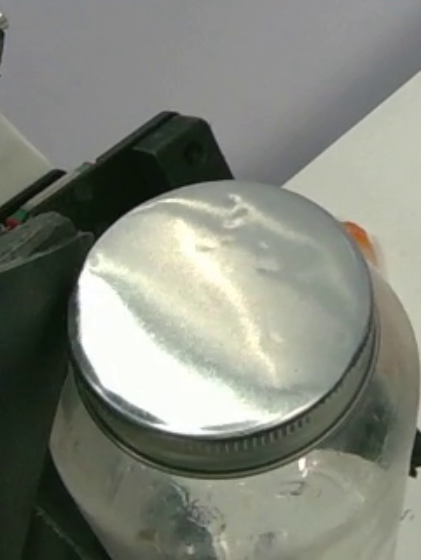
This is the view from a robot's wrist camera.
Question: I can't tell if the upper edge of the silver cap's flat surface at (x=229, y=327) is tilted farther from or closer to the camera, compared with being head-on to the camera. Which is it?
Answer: Farther.

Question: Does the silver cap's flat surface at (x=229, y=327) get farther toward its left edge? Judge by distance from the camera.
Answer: Yes.

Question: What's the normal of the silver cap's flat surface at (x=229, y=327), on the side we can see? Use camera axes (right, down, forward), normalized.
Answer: x=-0.16, y=-0.52, z=-0.84

